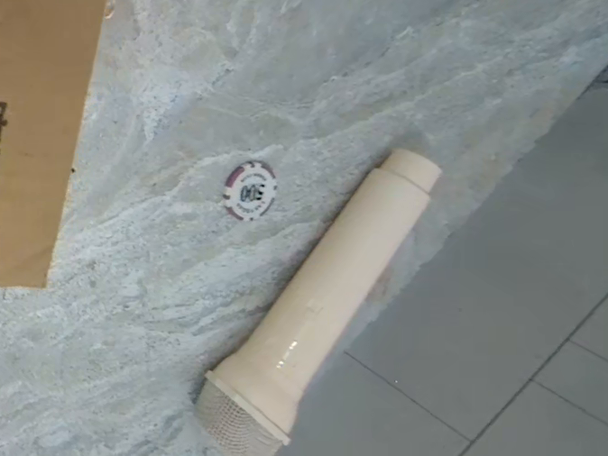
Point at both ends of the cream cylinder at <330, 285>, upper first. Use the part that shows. <419, 155> and <243, 410>
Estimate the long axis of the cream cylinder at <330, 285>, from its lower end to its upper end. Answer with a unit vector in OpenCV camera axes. [0.53, -0.81, 0.23]
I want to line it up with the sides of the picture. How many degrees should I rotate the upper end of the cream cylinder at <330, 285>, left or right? Turn it 35° left
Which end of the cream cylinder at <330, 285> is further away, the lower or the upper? Upper
